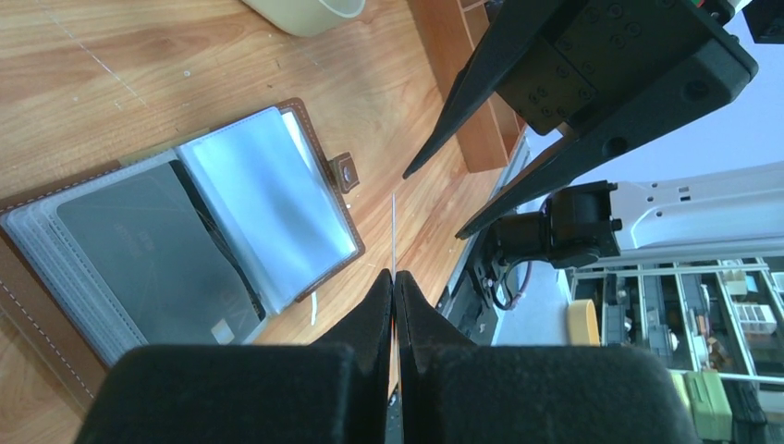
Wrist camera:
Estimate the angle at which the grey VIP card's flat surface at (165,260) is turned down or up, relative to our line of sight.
up by 8°
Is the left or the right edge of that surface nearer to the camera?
the left edge
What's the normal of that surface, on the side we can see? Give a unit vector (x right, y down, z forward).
x=0.87, y=-0.17, z=-0.47
